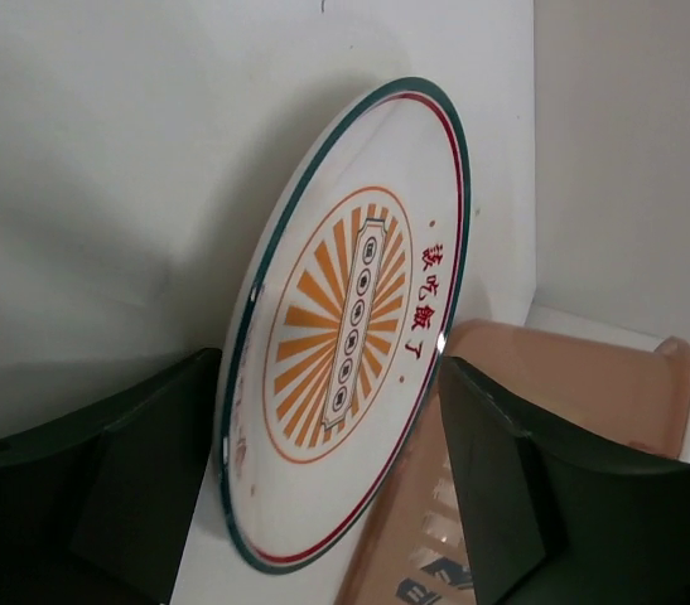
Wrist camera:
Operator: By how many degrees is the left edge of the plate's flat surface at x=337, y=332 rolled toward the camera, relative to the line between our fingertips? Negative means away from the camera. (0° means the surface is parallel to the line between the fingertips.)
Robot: 59
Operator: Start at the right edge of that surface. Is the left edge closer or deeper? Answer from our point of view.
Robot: closer
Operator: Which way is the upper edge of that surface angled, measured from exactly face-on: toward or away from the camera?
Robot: toward the camera
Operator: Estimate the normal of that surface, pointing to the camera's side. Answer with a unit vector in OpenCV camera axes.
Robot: (0.85, 0.28, -0.45)
